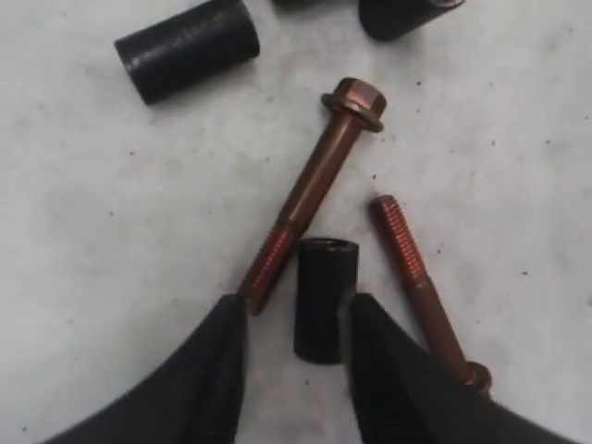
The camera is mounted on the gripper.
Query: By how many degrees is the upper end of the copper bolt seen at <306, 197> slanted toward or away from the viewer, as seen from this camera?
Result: 0 degrees.
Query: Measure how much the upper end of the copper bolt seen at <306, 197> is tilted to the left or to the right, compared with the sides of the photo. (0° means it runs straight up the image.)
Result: 30 degrees right.
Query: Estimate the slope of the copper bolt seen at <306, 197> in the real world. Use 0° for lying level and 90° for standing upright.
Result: 3 degrees.
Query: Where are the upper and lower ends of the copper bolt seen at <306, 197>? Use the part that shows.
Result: <369, 84> and <243, 308>
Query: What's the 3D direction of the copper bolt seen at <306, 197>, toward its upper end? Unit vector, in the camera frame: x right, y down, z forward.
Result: x=0.49, y=-0.87, z=-0.05
